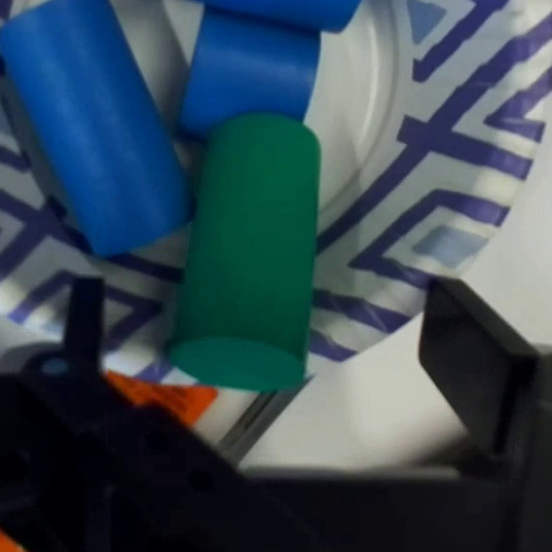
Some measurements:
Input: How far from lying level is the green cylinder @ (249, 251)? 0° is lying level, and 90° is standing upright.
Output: 27°
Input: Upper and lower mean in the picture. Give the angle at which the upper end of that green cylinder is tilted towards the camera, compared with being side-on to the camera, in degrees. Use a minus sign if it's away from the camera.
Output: -18
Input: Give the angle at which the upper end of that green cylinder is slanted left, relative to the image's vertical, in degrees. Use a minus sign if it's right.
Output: -6
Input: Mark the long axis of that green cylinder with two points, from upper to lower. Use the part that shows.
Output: (263, 113) and (235, 390)
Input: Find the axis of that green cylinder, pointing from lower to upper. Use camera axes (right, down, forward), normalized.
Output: [0.09, -0.96, 0.28]
